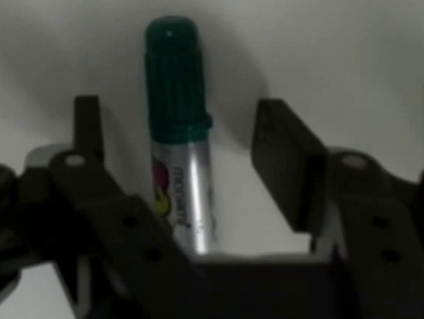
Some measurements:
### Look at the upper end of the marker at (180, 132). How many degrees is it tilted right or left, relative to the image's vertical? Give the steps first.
Ends: upper (172, 16); lower (189, 254)
Result: 4° left.

